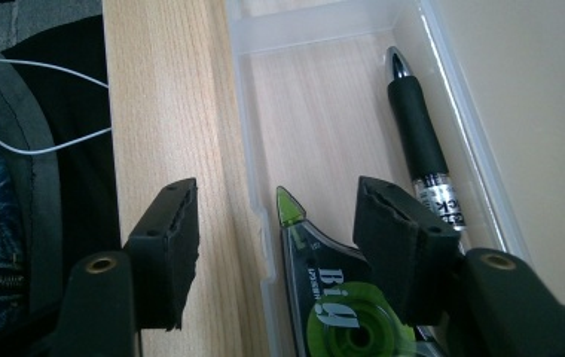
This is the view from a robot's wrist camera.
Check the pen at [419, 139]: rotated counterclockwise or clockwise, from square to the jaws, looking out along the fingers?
Counterclockwise
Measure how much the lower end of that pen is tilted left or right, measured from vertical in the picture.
Right by 17 deg
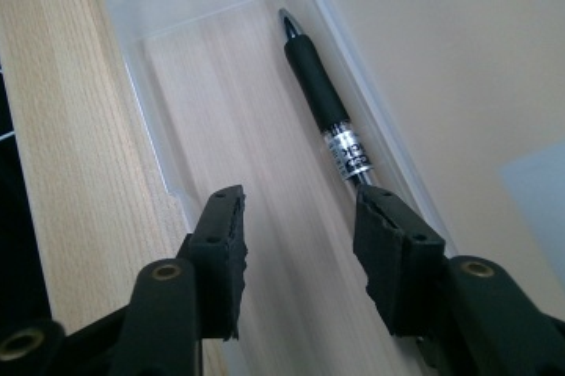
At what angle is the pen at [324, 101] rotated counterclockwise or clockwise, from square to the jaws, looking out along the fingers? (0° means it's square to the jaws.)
Counterclockwise by 25 deg
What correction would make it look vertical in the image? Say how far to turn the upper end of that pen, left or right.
Turn it right by 25 deg
